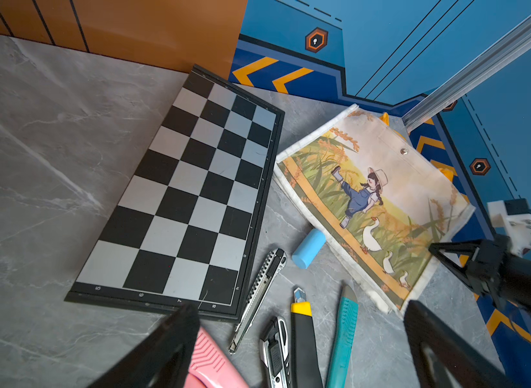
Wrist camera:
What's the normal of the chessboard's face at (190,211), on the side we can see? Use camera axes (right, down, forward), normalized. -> x=0.34, y=-0.36, z=-0.87
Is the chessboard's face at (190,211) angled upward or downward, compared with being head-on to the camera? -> up
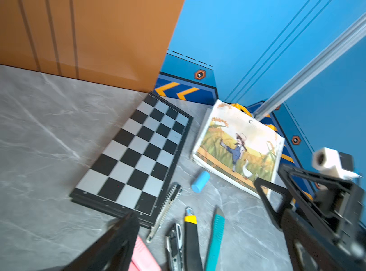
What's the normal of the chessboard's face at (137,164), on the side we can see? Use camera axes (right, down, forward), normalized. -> x=0.41, y=-0.51, z=-0.76
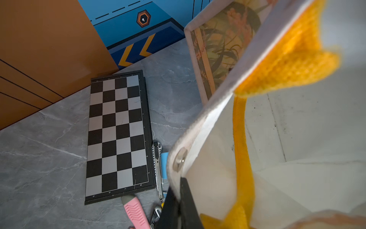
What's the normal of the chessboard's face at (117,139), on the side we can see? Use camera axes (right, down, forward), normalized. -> x=0.05, y=-0.36, z=-0.93
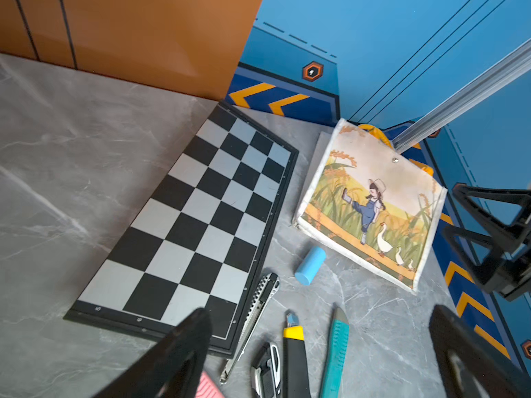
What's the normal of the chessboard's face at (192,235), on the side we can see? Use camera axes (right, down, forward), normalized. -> x=0.41, y=-0.37, z=-0.83
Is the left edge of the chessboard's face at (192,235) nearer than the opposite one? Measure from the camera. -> yes
